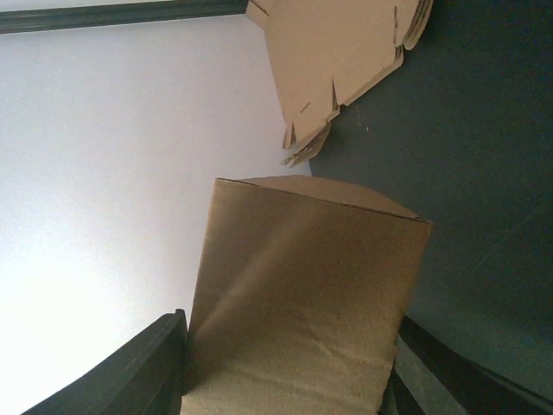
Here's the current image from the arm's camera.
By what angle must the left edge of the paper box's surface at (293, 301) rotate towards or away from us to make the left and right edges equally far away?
Turn it towards us by 5 degrees.
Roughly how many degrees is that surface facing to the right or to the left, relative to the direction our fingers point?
To the left by 8 degrees.
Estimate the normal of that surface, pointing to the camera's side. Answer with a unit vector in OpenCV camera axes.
x=-0.14, y=0.07, z=-0.99
